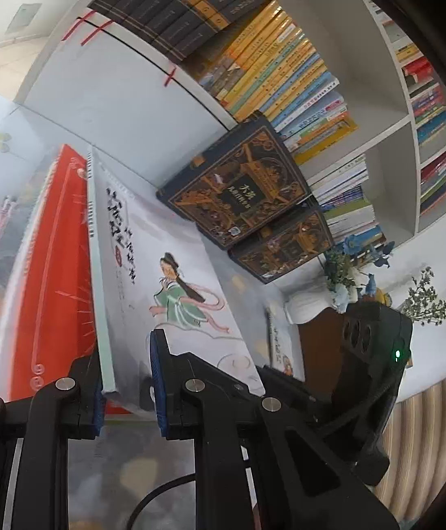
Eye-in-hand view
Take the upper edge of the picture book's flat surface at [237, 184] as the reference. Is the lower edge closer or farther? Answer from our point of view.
farther
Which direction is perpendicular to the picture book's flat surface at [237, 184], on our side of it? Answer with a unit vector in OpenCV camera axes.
[0.19, 0.78, -0.60]
